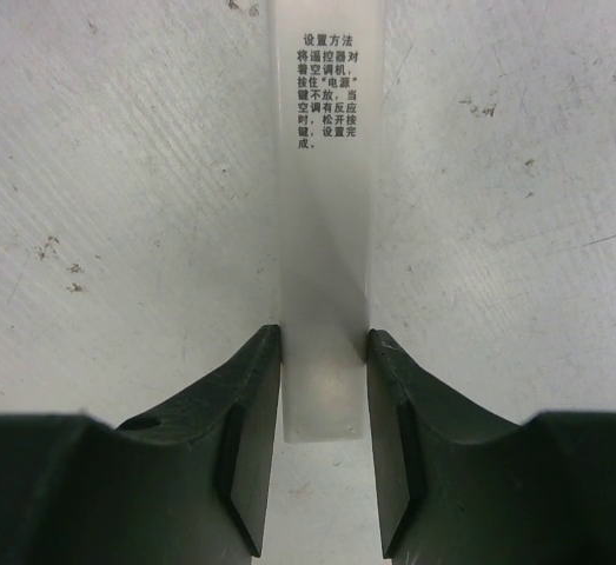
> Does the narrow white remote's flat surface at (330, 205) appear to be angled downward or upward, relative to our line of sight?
down
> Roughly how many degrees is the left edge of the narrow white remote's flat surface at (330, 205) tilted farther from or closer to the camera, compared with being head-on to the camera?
closer by 5 degrees
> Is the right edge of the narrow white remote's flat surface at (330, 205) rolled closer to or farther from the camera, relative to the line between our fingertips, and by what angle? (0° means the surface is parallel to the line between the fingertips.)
farther by 5 degrees
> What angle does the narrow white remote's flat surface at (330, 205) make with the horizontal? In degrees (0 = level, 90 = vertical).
1 degree
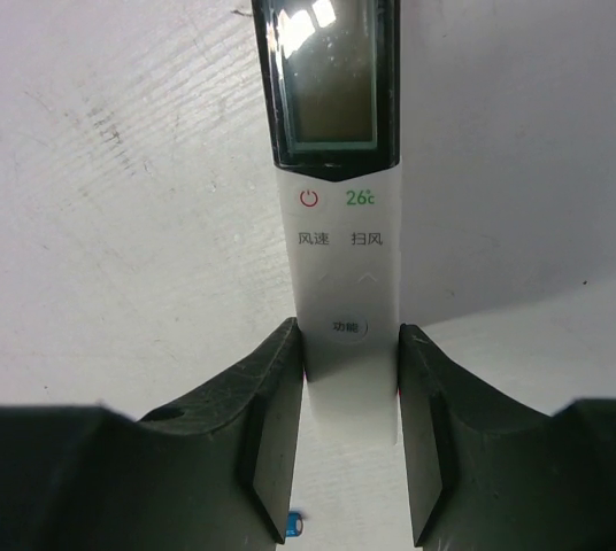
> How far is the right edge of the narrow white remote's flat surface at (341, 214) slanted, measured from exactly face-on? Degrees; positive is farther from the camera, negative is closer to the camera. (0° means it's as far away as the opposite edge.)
-8
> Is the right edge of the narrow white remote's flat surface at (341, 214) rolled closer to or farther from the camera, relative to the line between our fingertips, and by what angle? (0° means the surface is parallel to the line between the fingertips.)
closer by 6 degrees
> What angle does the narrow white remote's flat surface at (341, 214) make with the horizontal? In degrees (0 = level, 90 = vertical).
2 degrees
